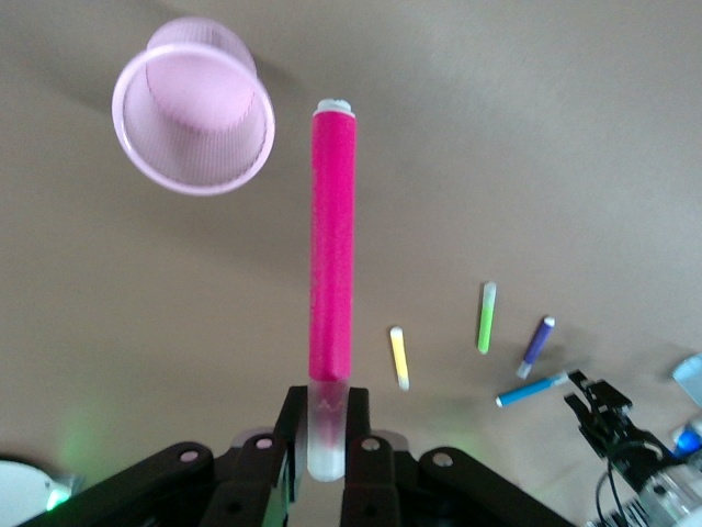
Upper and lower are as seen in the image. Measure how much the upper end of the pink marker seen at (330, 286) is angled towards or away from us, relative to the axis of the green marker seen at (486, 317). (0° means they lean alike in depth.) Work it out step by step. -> Ends: upper (335, 99); lower (326, 480)
Axis, lower to upper (right, down, forward): x=0.03, y=-0.98, z=-0.17
Other ends: upper (490, 282); lower (482, 353)
Other axis, lower to upper: x=-0.13, y=-0.76, z=-0.64
Result: away by 29°
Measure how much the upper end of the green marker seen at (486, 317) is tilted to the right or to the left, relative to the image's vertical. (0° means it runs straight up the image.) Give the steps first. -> Ends: upper (490, 282); lower (482, 353)
Result: right by 6°
